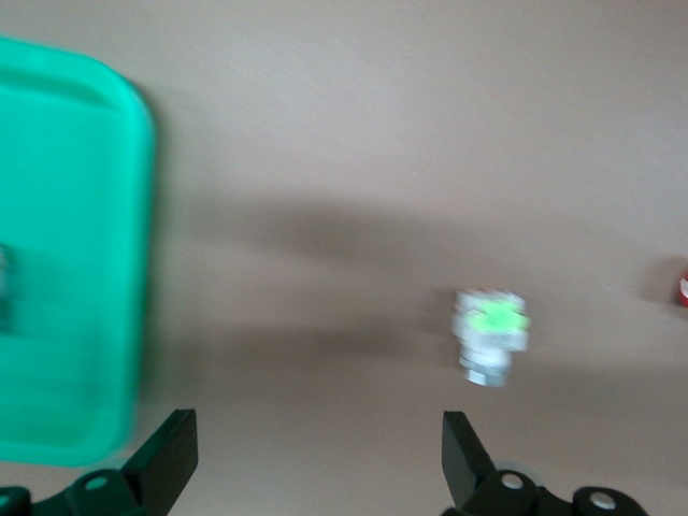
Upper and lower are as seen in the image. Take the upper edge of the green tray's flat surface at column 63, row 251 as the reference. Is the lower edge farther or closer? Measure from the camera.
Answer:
Farther
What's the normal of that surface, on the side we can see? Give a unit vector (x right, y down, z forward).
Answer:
[0.03, 0.24, -0.97]
